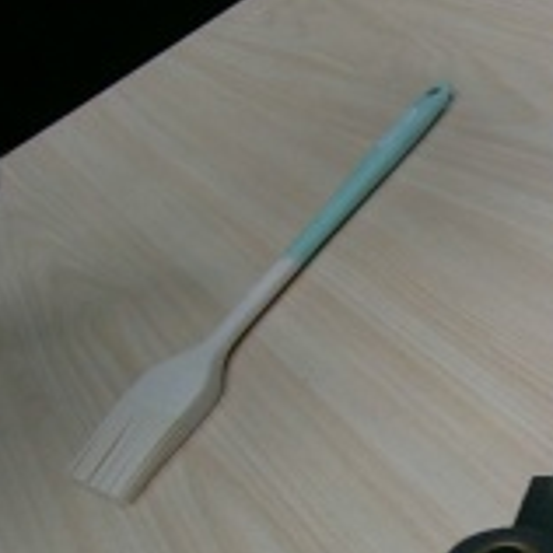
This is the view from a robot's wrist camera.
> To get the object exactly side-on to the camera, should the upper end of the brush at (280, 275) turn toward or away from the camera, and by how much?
turn it toward the camera by 20 deg
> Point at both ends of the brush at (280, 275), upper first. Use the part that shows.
(446, 85) and (94, 489)
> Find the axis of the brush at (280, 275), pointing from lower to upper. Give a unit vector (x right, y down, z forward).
(0.59, -0.74, 0.32)
